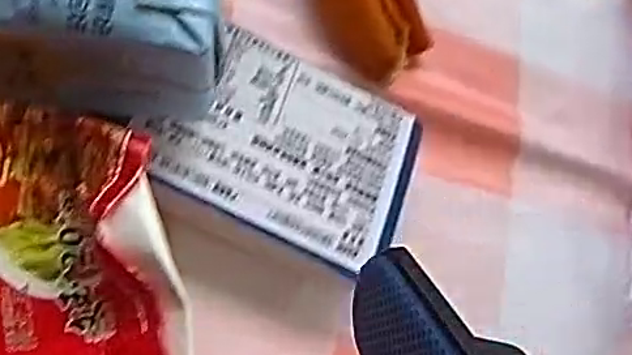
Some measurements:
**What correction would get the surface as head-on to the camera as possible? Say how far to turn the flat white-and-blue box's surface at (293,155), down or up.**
Turn it 19 deg down.

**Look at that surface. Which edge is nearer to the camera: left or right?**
Left.

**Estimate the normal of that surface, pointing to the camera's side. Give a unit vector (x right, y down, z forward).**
[0.42, -0.28, -0.86]

